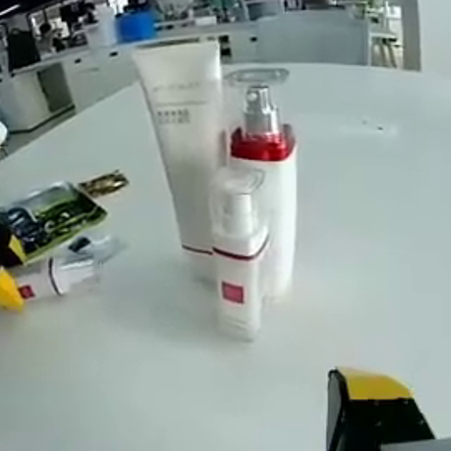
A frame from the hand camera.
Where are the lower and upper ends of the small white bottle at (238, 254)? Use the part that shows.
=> (239, 340) and (231, 168)
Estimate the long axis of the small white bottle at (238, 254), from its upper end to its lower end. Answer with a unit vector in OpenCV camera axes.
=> [0.07, 0.87, 0.48]
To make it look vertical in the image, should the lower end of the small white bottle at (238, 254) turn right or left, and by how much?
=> turn it 3 deg left
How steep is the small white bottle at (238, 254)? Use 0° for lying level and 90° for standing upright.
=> 83 deg
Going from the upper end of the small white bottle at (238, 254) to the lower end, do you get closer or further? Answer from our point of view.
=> further
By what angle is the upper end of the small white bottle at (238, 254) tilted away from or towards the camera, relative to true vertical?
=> 7 deg away
